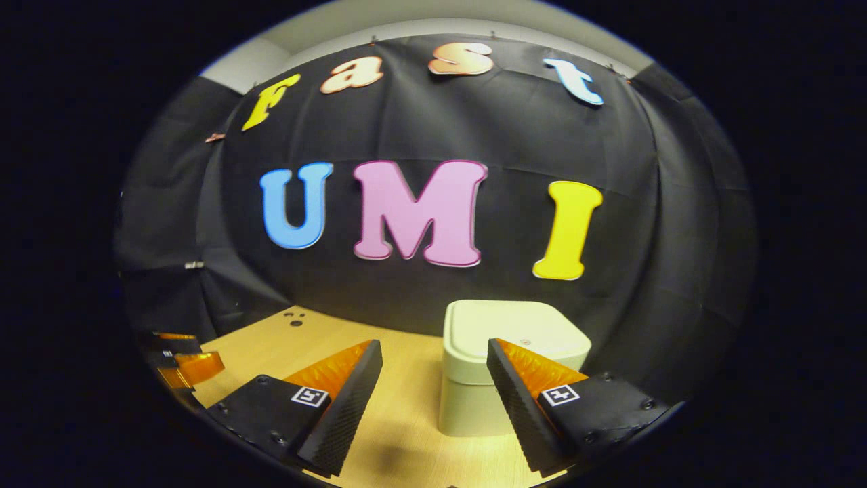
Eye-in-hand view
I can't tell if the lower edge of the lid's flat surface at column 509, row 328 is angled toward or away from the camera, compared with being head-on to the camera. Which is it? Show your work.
Normal (right, down, forward): [0.03, -0.99, -0.12]
Result: Toward the camera
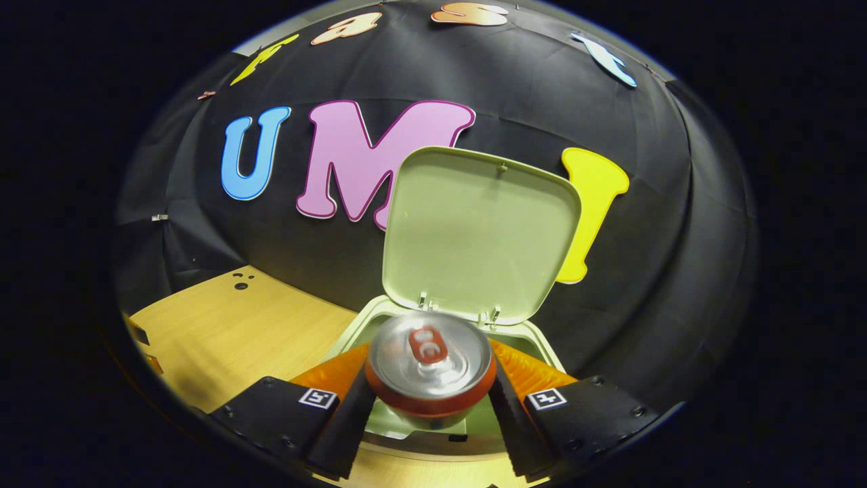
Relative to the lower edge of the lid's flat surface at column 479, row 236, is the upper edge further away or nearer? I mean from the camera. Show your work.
Normal (right, down, forward): [-0.12, 0.30, -0.95]
Result: Nearer
